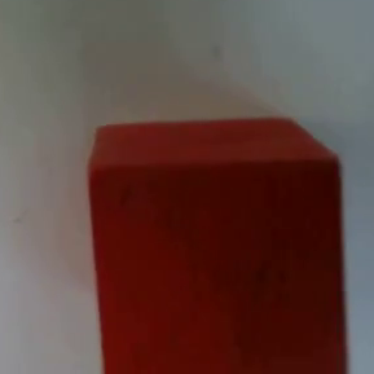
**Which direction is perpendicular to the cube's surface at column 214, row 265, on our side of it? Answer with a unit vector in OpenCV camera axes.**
(0.07, 0.20, -0.98)

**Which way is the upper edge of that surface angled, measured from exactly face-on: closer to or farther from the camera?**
closer

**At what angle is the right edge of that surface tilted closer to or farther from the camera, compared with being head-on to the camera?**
6° farther

